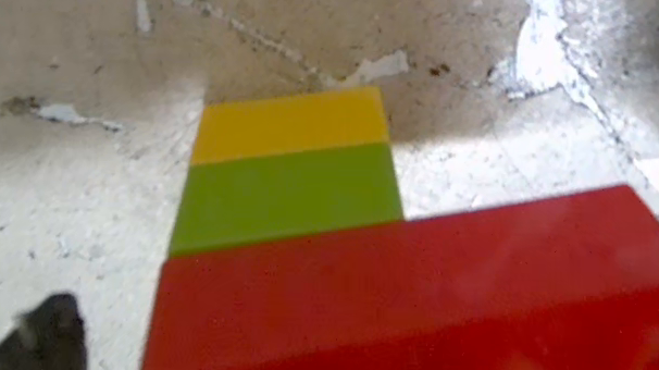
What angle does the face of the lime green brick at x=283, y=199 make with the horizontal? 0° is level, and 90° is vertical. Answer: 90°.
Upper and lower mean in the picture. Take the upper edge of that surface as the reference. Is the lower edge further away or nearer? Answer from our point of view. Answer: Nearer.
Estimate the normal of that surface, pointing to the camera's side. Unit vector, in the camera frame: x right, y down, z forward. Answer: x=-0.08, y=-0.85, z=-0.52
